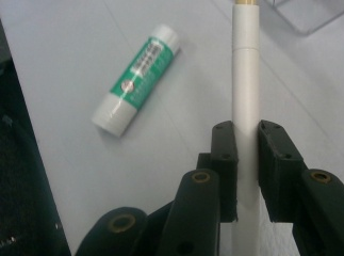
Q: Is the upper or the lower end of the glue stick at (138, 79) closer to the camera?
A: lower
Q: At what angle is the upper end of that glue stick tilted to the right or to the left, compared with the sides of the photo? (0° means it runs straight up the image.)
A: right by 34°
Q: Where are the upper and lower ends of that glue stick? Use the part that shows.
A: (172, 30) and (105, 129)
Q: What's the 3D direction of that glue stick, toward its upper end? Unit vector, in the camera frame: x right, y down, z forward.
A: x=0.50, y=-0.86, z=0.13
